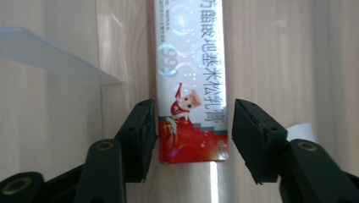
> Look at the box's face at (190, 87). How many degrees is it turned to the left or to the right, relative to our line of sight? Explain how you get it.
Normal (right, down, forward): (0.02, 0.03, -1.00)
Result: Right by 5 degrees.
